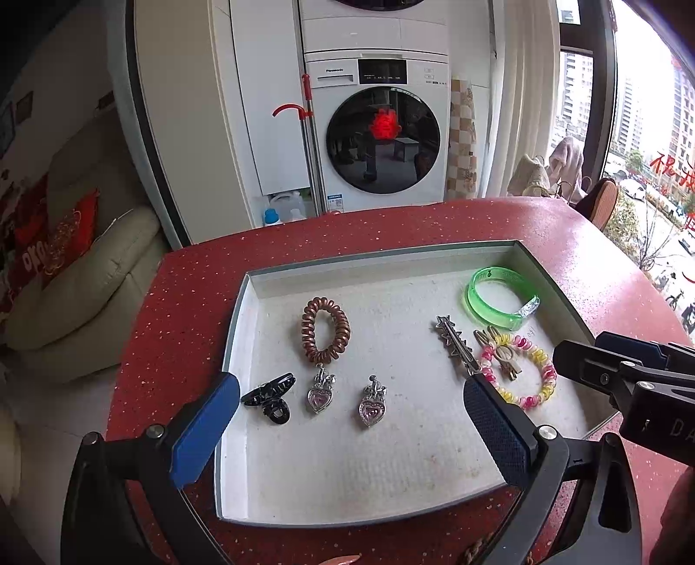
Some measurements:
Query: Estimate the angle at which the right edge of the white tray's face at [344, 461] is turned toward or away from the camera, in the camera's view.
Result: 6 deg toward
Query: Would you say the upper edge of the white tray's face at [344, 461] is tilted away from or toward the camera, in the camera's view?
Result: away
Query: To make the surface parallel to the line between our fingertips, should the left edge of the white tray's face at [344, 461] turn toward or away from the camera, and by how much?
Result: turn it 6 deg toward the camera
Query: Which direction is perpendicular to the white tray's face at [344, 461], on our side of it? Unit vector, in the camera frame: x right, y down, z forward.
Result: [-0.09, -0.73, -0.68]
